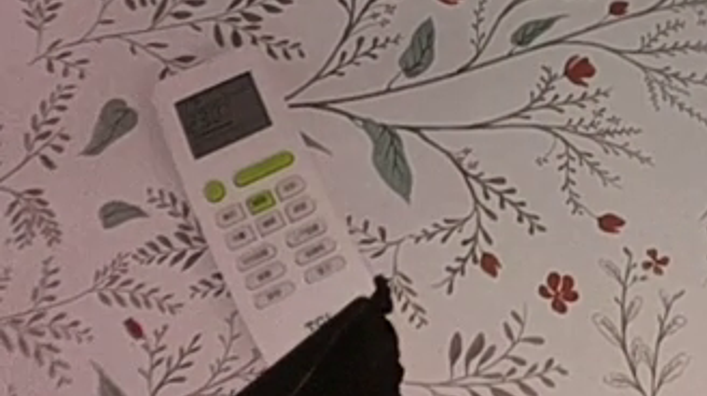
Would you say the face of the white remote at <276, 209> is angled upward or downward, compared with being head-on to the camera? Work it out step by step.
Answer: Normal (right, down, forward): (-0.05, -0.23, -0.97)
Result: Up
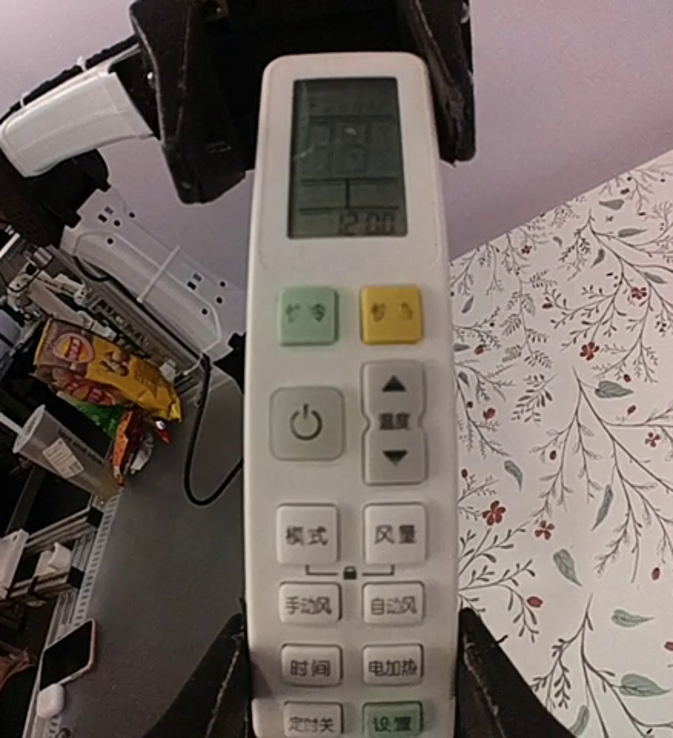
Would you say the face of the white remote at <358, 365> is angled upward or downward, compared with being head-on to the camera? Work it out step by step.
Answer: Normal (right, down, forward): (-0.04, -0.16, -0.99)
Result: Up
